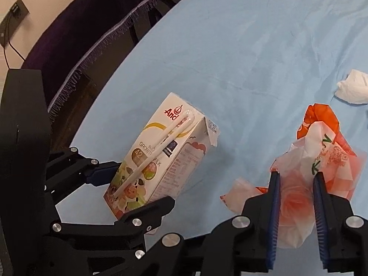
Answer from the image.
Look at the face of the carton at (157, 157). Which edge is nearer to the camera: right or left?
Right
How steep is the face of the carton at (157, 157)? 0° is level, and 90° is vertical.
3 deg
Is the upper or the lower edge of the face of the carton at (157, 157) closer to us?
Lower
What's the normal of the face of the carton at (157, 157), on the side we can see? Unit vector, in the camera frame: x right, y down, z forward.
[-0.52, -0.34, -0.78]
